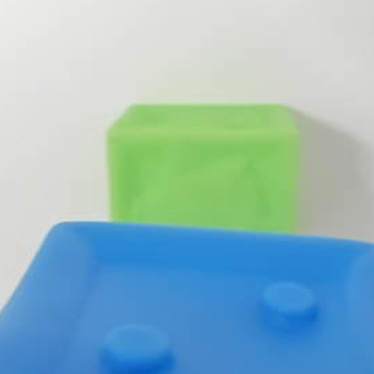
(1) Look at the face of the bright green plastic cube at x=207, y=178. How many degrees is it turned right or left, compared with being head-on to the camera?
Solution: Left by 1 deg
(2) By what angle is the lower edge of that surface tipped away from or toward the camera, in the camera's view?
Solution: Away from the camera by 13 deg
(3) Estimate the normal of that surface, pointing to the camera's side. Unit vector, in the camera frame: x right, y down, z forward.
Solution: x=-0.05, y=0.24, z=-0.97
